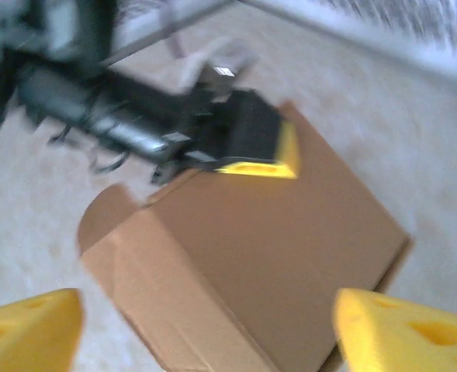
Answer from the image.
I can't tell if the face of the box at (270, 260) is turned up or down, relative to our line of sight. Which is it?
up
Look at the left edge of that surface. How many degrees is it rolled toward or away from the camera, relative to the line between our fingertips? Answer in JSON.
{"direction": "toward", "degrees": 20}
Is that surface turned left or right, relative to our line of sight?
right
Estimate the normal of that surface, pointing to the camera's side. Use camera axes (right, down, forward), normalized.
[0.40, -0.38, -0.83]
